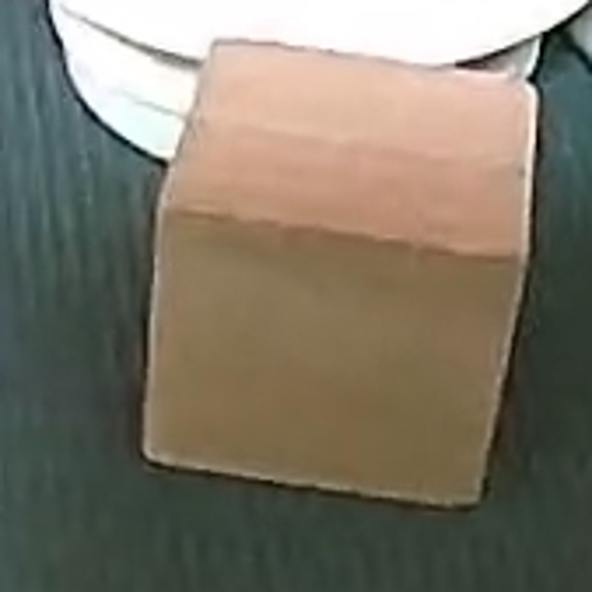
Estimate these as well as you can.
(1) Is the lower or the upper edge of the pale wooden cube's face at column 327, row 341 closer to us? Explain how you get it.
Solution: Normal (right, down, forward): [-0.12, 0.58, -0.81]
Result: Upper
